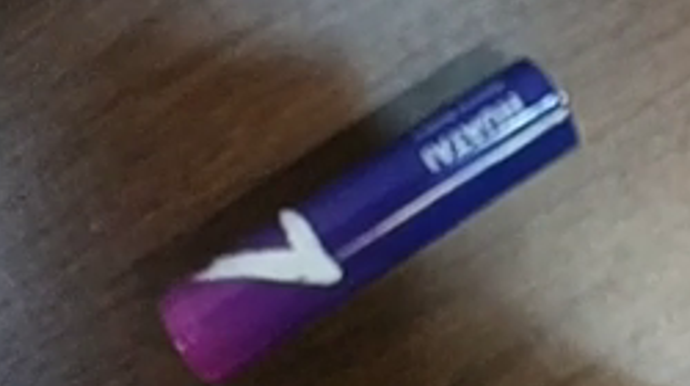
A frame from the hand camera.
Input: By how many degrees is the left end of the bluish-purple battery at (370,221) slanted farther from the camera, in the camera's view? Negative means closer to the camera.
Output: 3
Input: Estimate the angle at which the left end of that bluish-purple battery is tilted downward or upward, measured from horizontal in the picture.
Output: 33 deg down
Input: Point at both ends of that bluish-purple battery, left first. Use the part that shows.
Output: (178,350) and (564,95)
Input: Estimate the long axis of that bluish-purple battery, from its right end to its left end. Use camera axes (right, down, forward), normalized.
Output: [-0.84, 0.54, 0.05]
